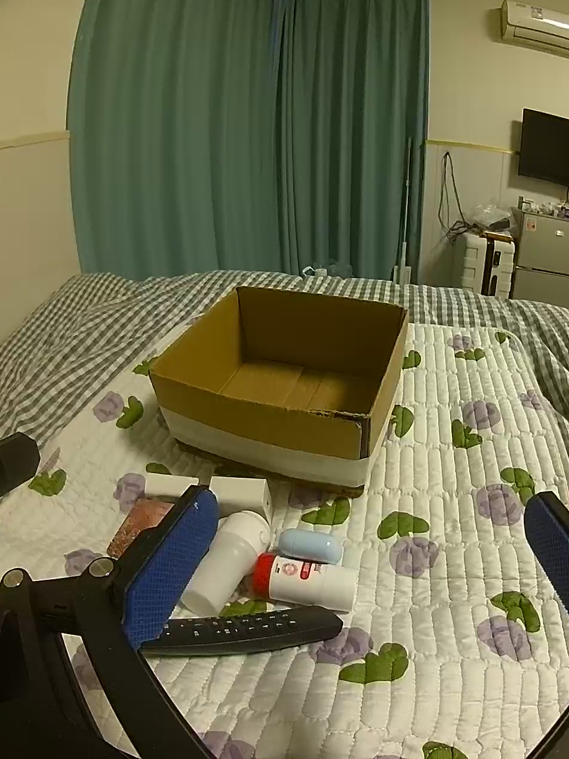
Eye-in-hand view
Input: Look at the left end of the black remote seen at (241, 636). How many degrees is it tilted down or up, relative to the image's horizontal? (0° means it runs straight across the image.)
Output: 7° down
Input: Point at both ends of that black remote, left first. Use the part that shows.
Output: (141, 642) and (341, 617)
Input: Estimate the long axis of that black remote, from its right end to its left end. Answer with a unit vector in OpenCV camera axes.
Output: x=-0.98, y=0.02, z=-0.21
